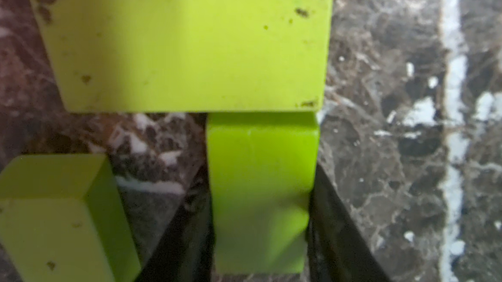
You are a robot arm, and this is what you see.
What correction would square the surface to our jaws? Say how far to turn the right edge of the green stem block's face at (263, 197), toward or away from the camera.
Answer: 0 deg
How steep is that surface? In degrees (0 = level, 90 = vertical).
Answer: 1 deg
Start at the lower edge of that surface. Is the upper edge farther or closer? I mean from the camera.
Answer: closer
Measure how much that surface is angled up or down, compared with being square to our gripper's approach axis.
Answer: up by 4 deg
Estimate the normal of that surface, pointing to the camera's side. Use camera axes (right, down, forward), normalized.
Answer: x=-0.02, y=0.70, z=-0.71
